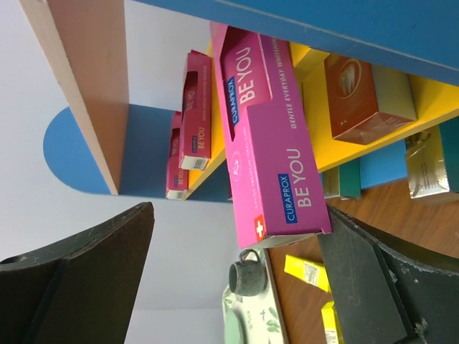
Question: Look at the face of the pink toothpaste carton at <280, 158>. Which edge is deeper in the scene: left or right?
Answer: Right

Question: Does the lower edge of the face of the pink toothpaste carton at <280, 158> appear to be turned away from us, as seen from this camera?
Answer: No

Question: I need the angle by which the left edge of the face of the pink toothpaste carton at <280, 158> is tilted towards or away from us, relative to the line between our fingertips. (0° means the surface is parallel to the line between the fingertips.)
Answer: 11° towards

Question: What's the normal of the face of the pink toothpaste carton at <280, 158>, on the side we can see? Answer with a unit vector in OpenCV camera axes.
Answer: x=0.16, y=-0.38, z=-0.91

